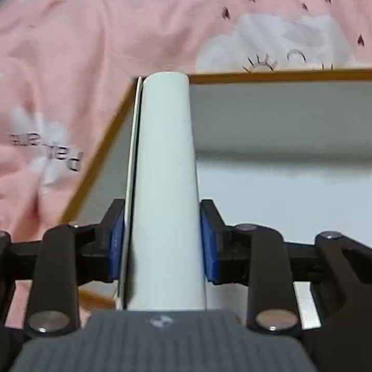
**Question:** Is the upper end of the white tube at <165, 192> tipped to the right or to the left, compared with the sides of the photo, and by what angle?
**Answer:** 0 deg

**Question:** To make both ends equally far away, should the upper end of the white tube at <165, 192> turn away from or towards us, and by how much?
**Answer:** Turn it 41 deg towards us

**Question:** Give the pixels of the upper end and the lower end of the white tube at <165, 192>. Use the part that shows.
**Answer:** <165, 72> and <165, 310>

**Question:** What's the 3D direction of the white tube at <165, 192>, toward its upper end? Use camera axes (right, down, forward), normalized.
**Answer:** [-0.03, -0.79, 0.61]

